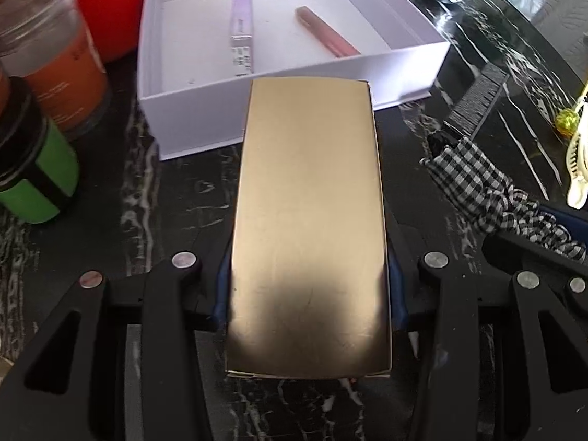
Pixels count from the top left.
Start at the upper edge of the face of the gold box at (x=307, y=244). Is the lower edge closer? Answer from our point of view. Yes
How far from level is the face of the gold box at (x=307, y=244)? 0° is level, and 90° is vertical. 7°
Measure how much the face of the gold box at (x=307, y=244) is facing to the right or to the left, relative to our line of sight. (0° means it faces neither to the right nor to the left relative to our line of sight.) 2° right
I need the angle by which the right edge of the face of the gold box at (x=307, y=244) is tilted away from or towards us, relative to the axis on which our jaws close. 1° away
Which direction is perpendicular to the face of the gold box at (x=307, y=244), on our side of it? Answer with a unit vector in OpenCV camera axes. (-0.01, -0.25, -0.97)
